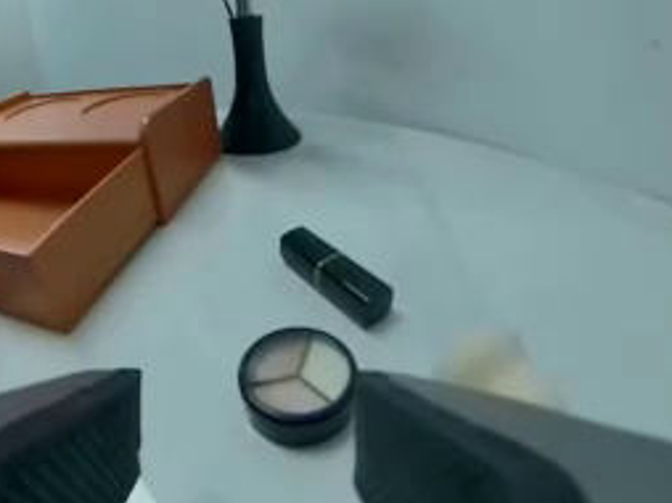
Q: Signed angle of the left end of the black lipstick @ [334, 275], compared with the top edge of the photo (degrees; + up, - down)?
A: 38
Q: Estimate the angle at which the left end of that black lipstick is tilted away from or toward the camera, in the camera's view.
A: Away by 33°.
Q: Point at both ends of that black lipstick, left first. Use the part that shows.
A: [283, 234] and [388, 316]
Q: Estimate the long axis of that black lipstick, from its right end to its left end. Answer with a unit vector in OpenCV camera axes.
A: x=-0.67, y=-0.48, z=0.56
